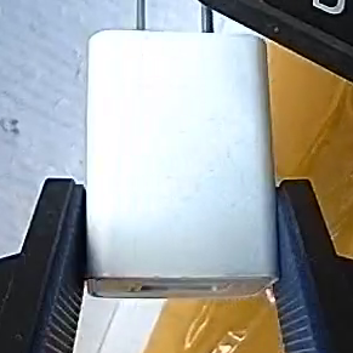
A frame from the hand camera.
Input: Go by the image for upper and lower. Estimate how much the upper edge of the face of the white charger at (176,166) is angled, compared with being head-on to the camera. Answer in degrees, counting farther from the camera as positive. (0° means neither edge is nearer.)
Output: 15
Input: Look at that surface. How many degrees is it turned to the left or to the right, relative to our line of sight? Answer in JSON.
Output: {"direction": "right", "degrees": 2}
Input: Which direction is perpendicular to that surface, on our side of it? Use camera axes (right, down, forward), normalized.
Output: x=0.03, y=-0.25, z=-0.97
